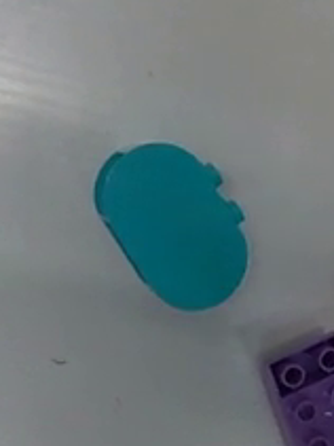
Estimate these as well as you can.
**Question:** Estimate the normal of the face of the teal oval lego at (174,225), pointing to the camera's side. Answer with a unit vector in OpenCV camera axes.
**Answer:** [0.19, 0.09, -0.98]

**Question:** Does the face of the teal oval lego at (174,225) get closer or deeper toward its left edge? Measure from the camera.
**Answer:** closer

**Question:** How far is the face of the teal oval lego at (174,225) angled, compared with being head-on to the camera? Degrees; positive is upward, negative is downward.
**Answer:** -6

